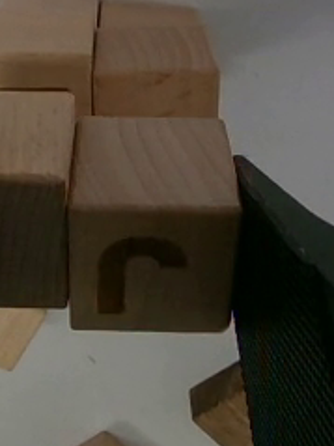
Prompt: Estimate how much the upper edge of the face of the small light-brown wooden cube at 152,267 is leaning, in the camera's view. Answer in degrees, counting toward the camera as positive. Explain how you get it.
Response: Normal (right, down, forward): (0.03, 0.58, -0.81)
Result: 39

